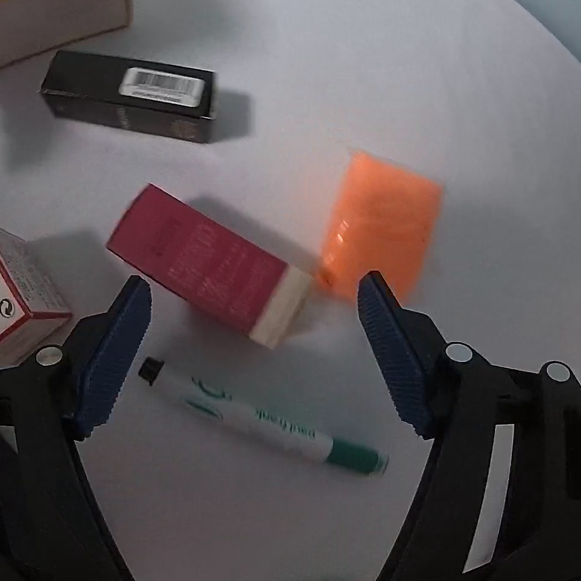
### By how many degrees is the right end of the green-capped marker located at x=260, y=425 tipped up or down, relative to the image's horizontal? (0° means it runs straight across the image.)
Down by 22°

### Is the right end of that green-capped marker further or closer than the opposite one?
Further

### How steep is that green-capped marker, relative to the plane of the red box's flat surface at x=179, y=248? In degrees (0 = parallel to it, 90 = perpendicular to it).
1°

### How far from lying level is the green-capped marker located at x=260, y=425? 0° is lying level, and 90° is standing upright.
3°

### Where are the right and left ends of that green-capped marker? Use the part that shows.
x=386, y=466 and x=140, y=367

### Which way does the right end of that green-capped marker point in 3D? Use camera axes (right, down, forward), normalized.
[0.89, 0.44, 0.15]

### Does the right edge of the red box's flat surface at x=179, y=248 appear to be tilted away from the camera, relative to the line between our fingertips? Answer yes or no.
Yes

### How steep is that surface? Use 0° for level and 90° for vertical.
3°

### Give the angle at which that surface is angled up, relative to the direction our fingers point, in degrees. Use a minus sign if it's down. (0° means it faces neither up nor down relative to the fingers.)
37

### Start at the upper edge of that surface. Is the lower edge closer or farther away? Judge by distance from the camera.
Closer

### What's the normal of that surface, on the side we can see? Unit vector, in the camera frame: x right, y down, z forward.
[0.23, -0.11, -0.97]

